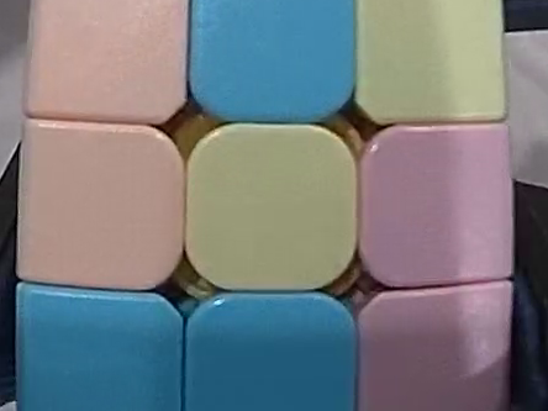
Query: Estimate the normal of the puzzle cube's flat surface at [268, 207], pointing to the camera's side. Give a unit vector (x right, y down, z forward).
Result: (0.07, 0.04, -1.00)
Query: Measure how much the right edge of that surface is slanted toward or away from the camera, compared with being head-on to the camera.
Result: away from the camera by 4 degrees
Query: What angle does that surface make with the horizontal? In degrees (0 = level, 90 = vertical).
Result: 7 degrees
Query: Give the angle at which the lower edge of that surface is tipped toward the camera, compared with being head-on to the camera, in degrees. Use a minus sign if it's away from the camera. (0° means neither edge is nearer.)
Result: -3
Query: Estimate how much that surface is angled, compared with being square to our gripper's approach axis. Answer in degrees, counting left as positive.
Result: -2
